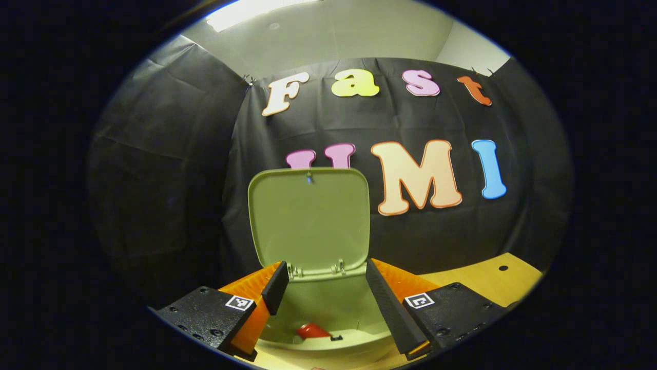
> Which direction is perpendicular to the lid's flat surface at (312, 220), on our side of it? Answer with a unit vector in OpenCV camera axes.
(0.18, 0.03, -0.98)
